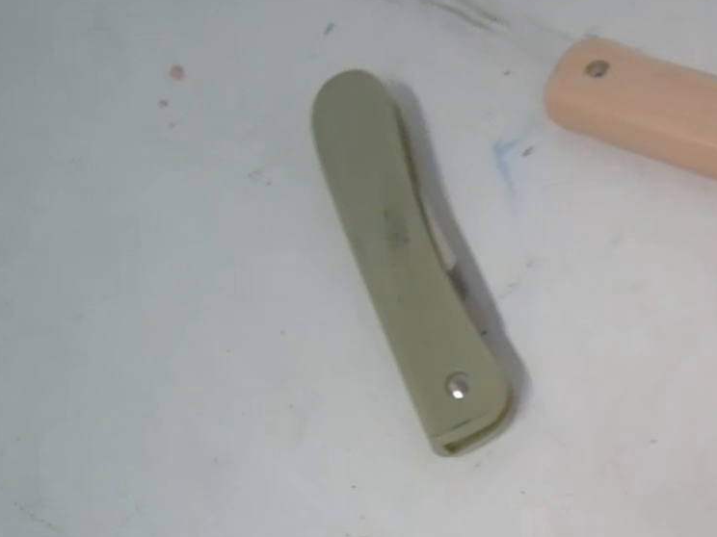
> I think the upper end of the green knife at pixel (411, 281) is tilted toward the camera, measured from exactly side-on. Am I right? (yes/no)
No.
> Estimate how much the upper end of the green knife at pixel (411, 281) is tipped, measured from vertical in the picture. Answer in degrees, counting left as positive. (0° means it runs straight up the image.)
22
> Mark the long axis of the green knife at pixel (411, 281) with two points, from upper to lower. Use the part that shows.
(328, 75) and (478, 445)
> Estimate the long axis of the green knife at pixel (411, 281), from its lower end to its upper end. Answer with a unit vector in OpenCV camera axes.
(-0.23, -0.71, 0.67)
